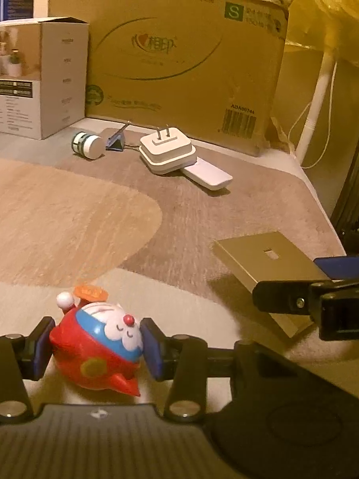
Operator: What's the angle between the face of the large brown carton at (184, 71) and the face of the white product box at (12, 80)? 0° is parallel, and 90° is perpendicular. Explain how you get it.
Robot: Normal (right, down, forward): [-0.14, 0.61, -0.78]
Other normal: [-0.24, 0.57, -0.79]
Result: 6 degrees
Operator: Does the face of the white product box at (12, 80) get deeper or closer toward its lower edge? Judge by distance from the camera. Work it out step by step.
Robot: Normal (right, down, forward): [-0.24, 0.57, -0.79]
Result: deeper
